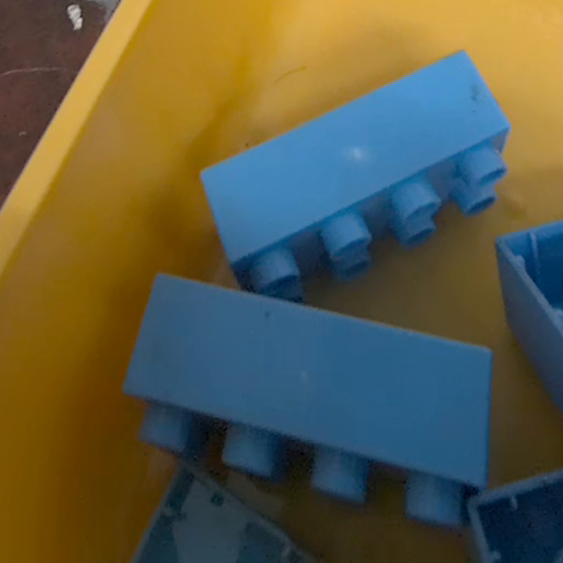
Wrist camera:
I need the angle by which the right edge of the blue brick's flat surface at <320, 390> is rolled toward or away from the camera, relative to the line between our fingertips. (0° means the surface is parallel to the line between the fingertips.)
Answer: Toward the camera by 4 degrees.
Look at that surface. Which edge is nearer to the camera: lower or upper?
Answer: The lower edge.
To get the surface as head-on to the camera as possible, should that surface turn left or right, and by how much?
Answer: Turn it right by 2 degrees.
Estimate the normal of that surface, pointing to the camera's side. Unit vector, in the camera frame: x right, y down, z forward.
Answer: [-0.08, -0.28, -0.96]
